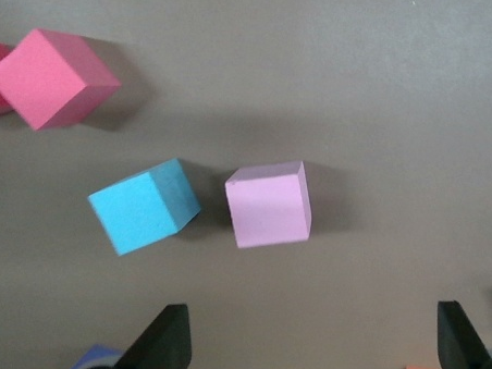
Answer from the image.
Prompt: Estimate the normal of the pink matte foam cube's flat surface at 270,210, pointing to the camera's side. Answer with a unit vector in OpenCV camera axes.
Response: (-0.23, 0.24, -0.94)

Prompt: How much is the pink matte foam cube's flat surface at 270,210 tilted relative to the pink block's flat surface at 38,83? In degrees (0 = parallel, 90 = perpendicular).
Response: 1°

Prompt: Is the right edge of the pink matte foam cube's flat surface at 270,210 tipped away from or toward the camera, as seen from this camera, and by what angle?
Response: 11° toward

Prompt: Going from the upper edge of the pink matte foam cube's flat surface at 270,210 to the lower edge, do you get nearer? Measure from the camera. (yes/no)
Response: no

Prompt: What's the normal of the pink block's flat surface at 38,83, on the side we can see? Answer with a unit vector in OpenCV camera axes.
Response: (-0.22, 0.24, -0.94)

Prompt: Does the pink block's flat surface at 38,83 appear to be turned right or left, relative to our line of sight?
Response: left

